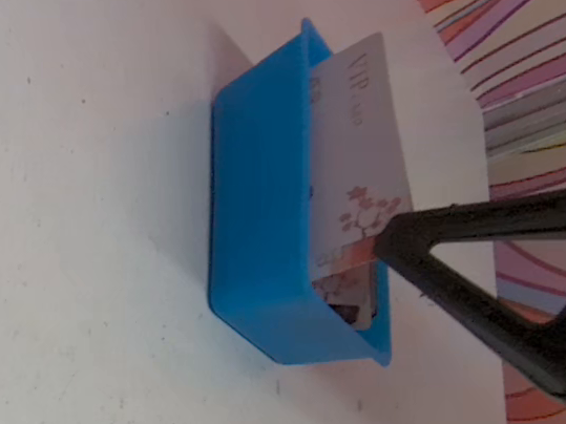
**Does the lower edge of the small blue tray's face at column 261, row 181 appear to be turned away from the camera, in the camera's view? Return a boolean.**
False

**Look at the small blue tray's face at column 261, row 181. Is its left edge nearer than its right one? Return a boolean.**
False

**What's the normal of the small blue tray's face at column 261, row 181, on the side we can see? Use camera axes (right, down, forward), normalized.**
(-0.48, -0.44, -0.76)

